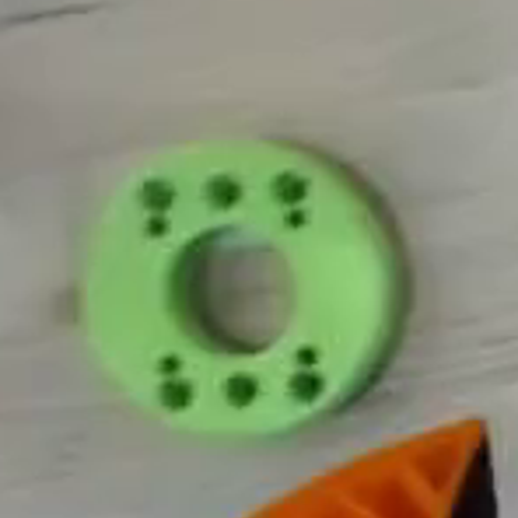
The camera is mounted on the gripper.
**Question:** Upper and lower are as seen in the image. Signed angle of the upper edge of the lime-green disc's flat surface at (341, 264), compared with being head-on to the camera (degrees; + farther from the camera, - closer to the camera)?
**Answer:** -1

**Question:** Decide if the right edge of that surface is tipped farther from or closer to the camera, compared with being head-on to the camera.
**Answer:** Closer.

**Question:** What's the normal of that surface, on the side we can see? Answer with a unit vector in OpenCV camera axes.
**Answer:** (-0.35, 0.01, -0.94)

